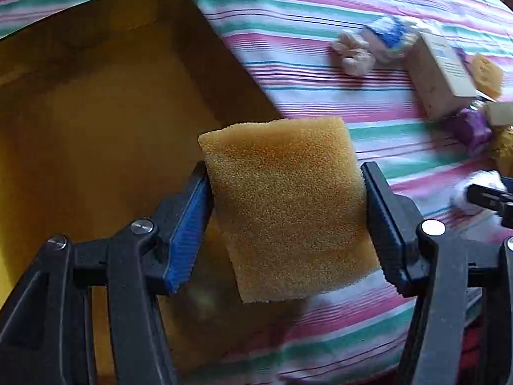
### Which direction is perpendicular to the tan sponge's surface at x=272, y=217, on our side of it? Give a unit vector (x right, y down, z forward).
x=-0.18, y=0.10, z=-0.98

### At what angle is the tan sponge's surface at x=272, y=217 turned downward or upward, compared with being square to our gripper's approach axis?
29° up

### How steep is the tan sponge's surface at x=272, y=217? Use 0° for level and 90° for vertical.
30°

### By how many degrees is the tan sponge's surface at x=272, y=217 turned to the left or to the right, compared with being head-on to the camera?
8° left

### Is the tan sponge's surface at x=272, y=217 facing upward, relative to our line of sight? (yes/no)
no

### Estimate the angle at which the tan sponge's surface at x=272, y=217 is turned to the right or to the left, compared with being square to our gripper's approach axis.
7° left

